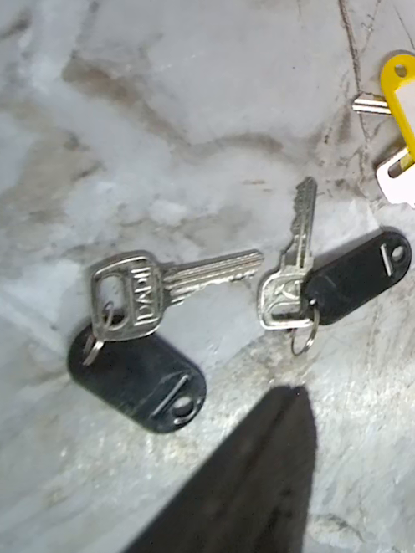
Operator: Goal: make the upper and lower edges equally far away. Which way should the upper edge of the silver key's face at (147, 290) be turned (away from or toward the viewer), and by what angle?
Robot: Turn it 12 degrees away from the viewer.
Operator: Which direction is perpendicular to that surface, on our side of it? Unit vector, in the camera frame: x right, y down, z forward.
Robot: (0.18, 0.19, -0.96)
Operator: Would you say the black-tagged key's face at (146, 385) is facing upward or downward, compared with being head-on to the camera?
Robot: Down.
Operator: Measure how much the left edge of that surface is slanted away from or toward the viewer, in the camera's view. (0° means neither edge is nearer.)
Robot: 10 degrees toward.
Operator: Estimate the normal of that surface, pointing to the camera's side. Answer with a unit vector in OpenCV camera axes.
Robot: (0.22, 0.29, -0.93)
